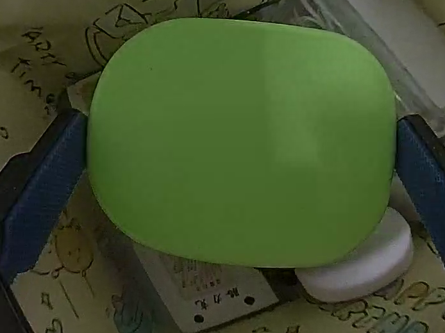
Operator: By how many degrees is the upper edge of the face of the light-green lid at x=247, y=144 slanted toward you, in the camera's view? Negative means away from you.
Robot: 1
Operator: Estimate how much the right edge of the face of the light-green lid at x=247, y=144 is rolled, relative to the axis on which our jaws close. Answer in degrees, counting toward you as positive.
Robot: 1
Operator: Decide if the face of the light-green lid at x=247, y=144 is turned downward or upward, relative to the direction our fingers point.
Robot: Up.
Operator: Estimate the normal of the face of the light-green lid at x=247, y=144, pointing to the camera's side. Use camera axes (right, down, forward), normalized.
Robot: x=-0.05, y=0.08, z=-1.00
